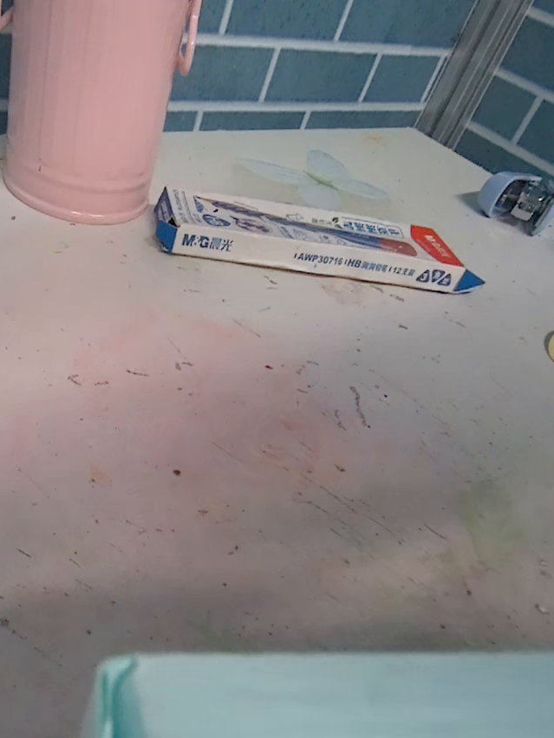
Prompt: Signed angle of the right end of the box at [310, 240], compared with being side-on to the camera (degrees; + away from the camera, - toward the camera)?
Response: 26

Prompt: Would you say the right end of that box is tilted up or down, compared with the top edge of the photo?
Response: down

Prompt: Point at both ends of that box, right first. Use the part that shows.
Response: [488, 270] and [155, 214]

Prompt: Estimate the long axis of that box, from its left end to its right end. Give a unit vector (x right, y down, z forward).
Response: [0.90, 0.16, 0.41]

